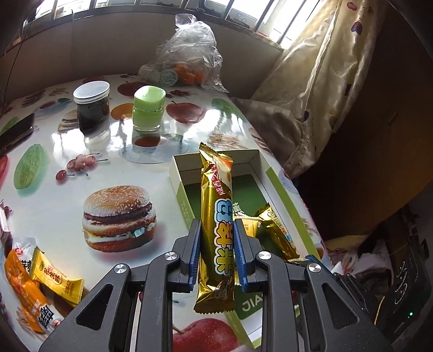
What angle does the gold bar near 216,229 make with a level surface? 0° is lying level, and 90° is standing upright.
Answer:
6°
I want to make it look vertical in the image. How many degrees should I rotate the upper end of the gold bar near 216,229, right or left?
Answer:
turn it 1° left
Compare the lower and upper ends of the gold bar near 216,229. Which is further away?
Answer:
the upper end
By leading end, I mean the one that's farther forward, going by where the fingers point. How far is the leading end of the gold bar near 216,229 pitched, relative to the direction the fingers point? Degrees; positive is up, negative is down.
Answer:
45
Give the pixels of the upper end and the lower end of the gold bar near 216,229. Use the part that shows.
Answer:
217,142 and 215,314
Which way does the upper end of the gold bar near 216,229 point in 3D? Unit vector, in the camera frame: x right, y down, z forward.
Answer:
(0.01, -0.85, 0.52)
